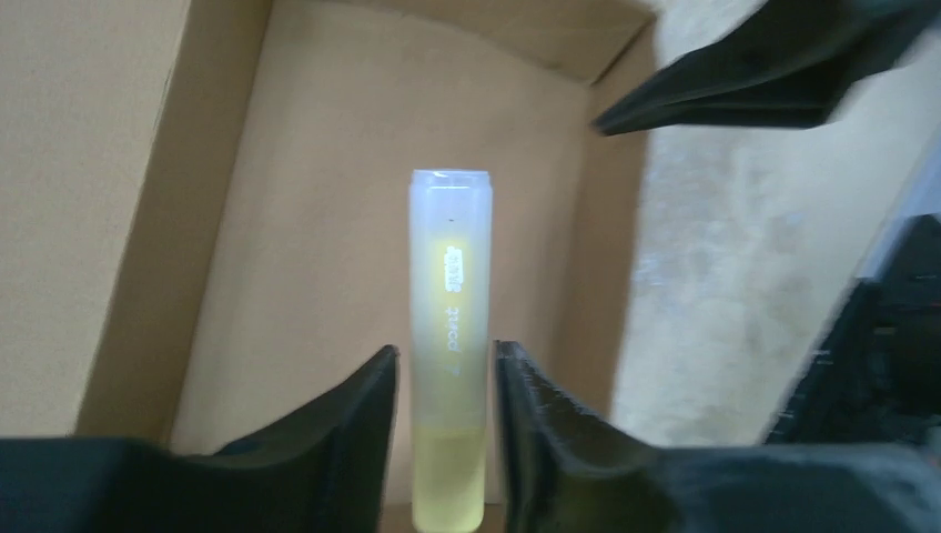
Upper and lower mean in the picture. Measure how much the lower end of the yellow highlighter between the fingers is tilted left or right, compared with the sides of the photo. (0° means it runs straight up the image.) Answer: left by 1 degree
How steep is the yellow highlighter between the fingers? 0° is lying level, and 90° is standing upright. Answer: 18 degrees
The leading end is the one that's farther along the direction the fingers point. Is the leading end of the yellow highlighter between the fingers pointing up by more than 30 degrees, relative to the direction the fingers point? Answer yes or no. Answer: yes
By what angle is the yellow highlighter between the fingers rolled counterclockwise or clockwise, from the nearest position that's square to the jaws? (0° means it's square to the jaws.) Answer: clockwise by 1 degree
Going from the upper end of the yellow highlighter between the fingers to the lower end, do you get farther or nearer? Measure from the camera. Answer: farther
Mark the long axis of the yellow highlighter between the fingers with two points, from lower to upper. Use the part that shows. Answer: (447,532) and (454,169)
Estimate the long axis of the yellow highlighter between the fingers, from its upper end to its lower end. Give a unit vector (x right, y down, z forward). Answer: x=-0.03, y=0.98, z=0.21
